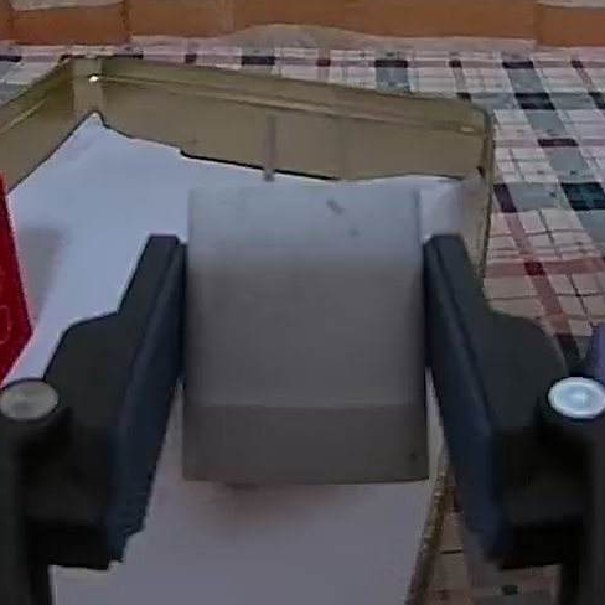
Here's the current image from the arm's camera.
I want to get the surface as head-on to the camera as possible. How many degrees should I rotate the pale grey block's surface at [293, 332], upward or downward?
Turn it 7° down.
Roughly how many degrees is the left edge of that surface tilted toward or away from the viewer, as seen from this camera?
2° away.
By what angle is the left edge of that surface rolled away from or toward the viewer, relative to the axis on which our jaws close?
2° away.
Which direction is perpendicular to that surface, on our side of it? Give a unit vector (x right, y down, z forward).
[-0.03, -0.17, -0.99]
